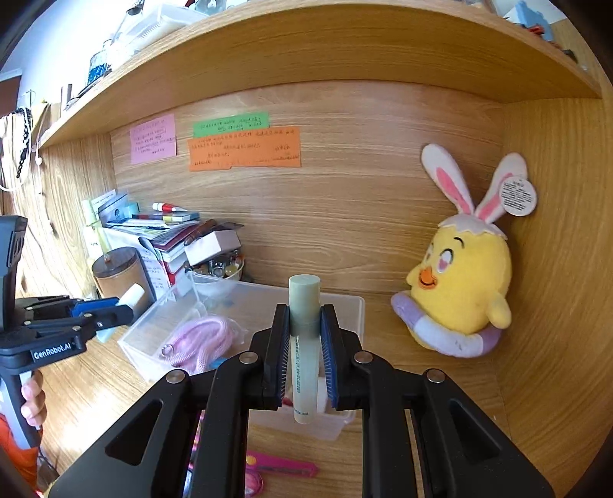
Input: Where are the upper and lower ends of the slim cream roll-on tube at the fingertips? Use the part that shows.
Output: column 304, row 274 and column 305, row 423
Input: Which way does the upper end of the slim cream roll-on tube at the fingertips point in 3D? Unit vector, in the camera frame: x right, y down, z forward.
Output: [-0.01, -0.99, -0.14]
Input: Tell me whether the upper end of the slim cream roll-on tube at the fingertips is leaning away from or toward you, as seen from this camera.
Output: toward
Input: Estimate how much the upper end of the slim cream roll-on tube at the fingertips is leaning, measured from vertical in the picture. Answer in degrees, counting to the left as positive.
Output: 0
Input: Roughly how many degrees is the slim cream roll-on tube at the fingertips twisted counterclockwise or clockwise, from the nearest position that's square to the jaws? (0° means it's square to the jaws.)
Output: CCW by 1 degree
